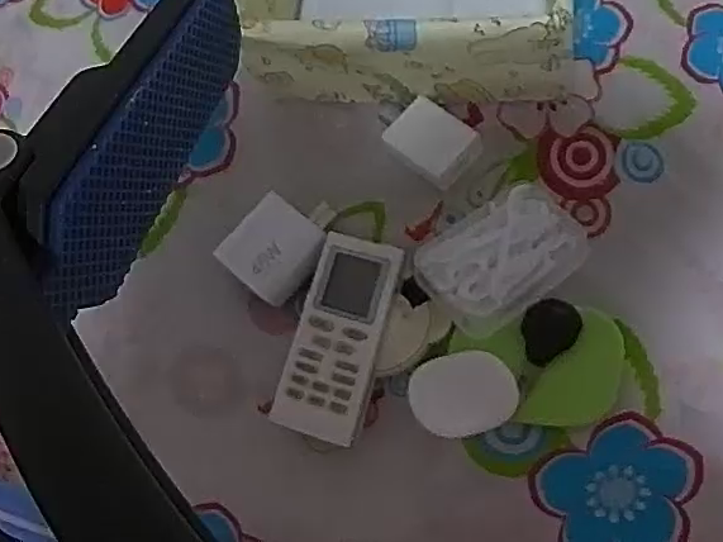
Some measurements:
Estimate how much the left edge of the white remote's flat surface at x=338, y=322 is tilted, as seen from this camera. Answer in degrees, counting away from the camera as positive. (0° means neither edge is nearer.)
16

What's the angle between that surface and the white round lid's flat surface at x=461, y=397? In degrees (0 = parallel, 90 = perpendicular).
0 deg

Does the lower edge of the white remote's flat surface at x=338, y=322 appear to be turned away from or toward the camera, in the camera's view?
Toward the camera

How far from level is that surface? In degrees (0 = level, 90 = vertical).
0 deg

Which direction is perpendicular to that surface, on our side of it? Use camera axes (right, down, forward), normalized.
(-0.24, -0.24, -0.94)

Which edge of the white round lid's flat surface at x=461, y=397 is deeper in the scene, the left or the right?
The left edge

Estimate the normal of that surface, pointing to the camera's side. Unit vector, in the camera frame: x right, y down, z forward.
(-0.24, -0.25, -0.94)

